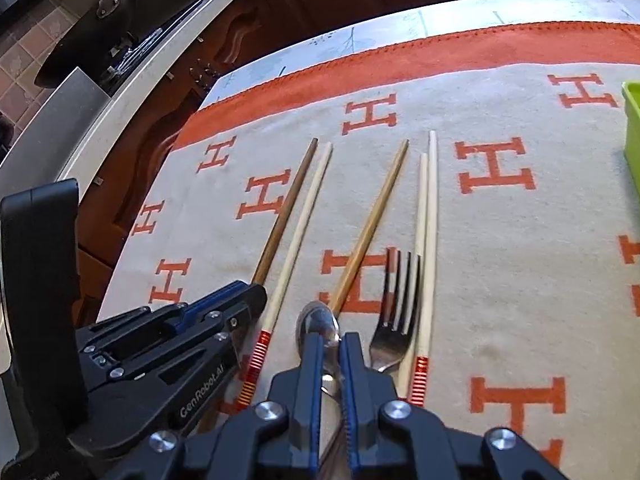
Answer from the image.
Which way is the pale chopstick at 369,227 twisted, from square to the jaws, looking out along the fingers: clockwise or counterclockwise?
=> Clockwise
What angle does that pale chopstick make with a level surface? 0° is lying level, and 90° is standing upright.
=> 0 degrees
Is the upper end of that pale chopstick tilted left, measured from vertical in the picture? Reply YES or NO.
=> NO
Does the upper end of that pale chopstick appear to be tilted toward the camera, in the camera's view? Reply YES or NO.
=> NO
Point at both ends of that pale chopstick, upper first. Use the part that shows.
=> 407,139 and 330,314
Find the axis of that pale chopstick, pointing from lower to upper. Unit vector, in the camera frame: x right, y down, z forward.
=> (0.42, -0.85, 0.33)
